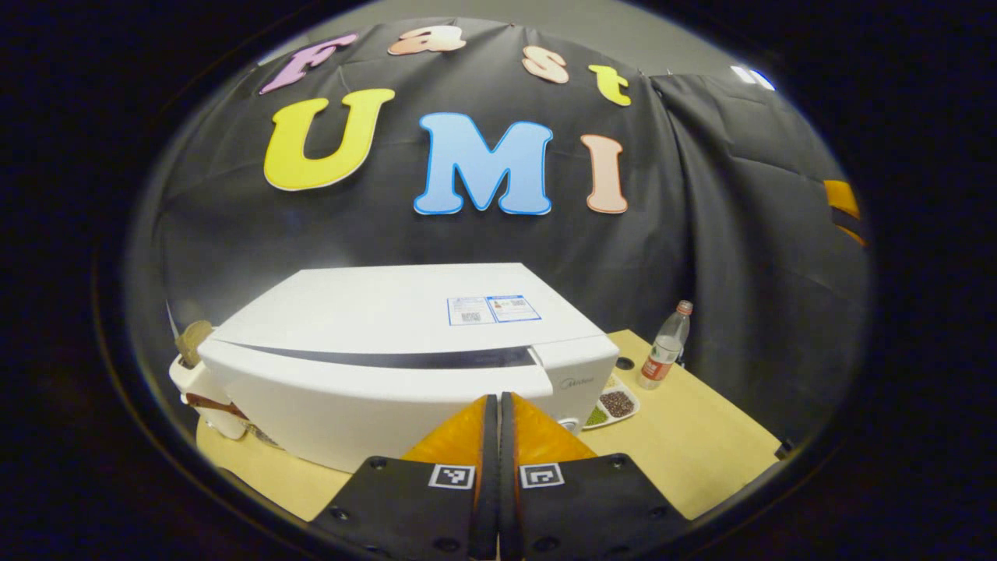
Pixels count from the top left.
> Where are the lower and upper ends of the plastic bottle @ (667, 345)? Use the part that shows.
(643, 388) and (687, 301)
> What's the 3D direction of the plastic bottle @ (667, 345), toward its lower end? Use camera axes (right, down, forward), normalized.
(-0.17, 0.95, 0.25)
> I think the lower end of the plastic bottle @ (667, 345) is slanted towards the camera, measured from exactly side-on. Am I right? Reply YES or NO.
NO
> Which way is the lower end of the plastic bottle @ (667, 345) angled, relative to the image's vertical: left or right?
Left
